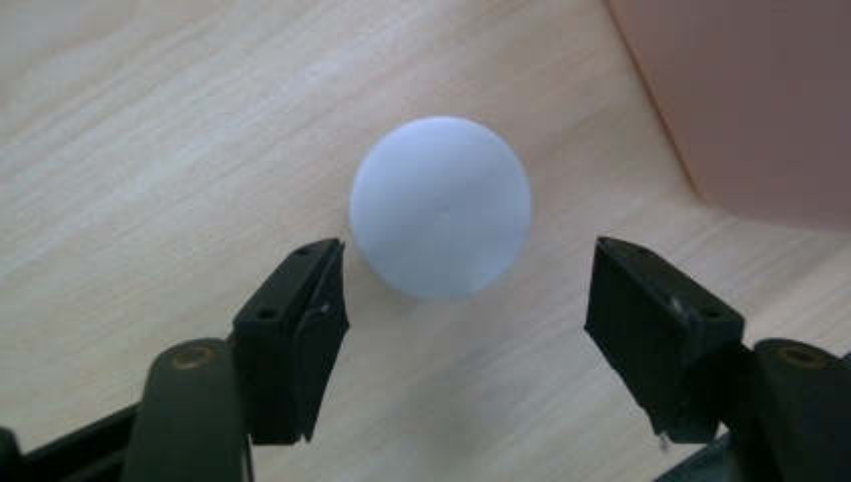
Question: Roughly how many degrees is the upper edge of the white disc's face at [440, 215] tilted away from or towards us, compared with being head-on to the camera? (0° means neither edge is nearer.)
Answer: towards by 8 degrees

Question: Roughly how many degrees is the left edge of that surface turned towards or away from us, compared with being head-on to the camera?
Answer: towards by 10 degrees

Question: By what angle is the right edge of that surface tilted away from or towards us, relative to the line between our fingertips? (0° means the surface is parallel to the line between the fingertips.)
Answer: away by 8 degrees

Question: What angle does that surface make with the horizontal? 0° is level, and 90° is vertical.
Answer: 1 degree

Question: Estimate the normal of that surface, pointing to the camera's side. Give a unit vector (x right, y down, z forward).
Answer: [0.14, 0.19, -0.97]

